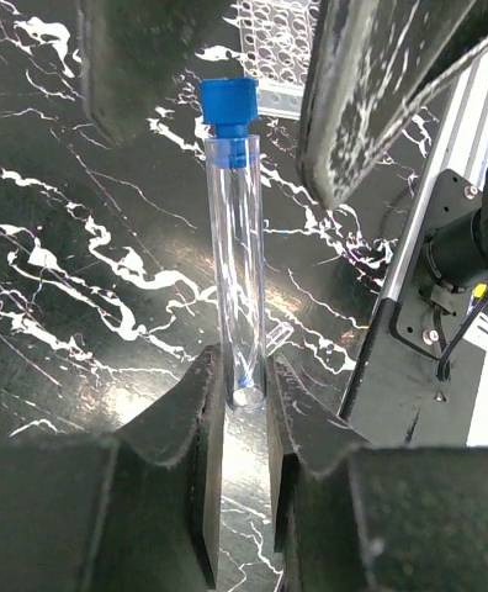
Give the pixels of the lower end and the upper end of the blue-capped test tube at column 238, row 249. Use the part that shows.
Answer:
column 248, row 409 and column 227, row 79
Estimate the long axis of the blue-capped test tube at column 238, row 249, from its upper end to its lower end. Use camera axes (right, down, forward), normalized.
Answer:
[0.05, 0.92, 0.39]
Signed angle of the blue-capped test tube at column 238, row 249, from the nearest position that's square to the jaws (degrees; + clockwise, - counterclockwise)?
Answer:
-4
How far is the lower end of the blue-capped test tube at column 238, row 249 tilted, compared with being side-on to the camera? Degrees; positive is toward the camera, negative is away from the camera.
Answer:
-20
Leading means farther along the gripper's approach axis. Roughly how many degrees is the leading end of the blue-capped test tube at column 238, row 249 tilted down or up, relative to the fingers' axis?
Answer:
64 deg up.
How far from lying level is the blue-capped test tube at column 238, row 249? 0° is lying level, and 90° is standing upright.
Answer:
35 deg.
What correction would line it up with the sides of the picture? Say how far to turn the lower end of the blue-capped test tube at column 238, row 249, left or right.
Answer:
Turn it 4 deg left.
